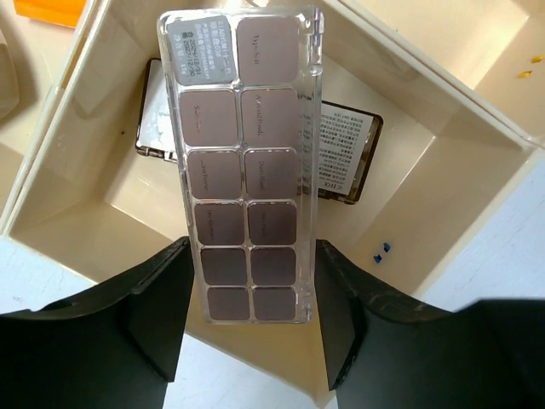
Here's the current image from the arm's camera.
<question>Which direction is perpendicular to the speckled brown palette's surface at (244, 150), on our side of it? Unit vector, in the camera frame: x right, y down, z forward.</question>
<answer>x=0.00, y=0.41, z=-0.91</answer>
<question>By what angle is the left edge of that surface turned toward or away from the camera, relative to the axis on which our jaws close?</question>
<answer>0 deg.</answer>
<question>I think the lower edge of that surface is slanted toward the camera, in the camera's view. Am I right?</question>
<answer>No.</answer>
